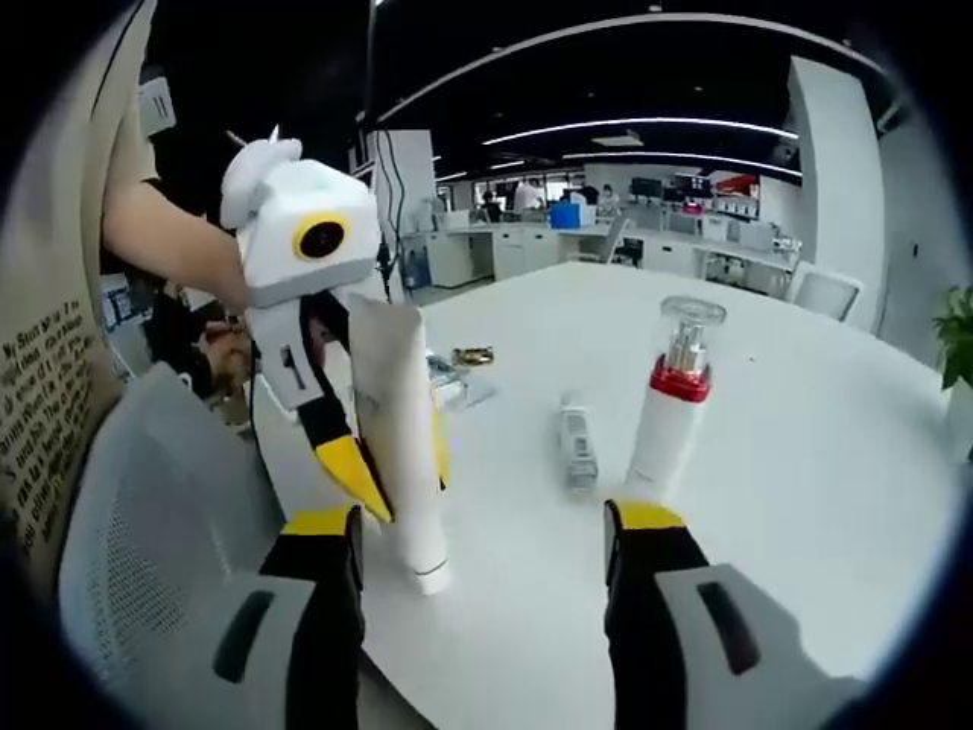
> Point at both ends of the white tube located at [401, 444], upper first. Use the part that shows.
[380, 291] and [436, 592]
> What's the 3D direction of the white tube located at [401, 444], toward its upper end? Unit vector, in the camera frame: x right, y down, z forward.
[-0.04, -0.95, -0.31]
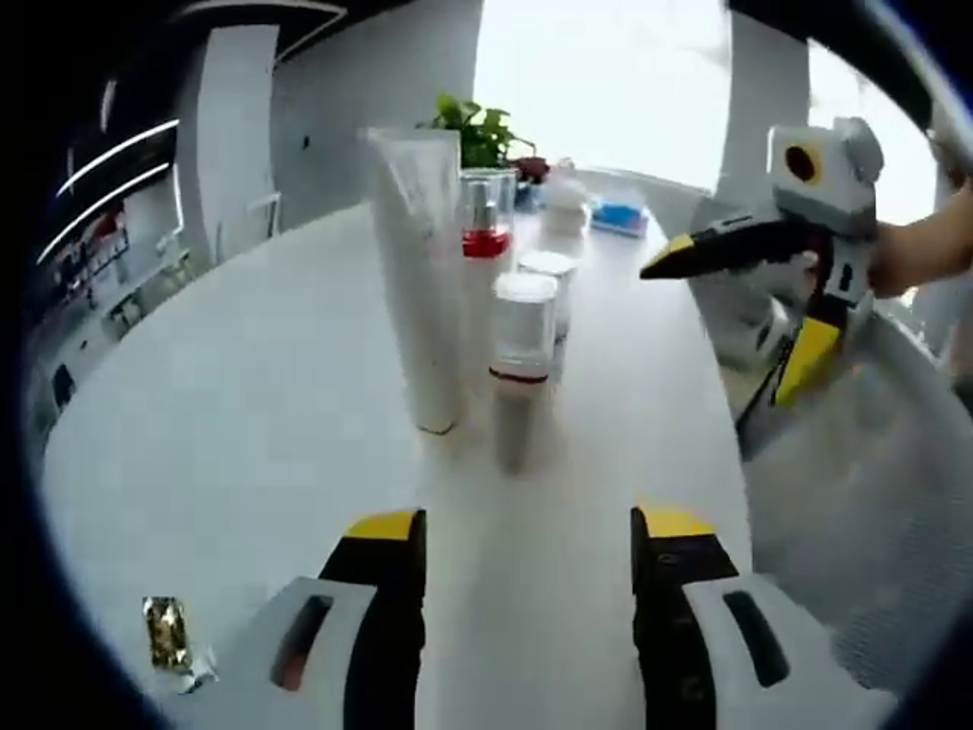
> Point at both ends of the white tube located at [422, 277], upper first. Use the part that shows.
[416, 123] and [442, 433]
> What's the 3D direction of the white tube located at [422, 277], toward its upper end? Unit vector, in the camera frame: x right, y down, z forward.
[-0.01, -0.81, -0.59]
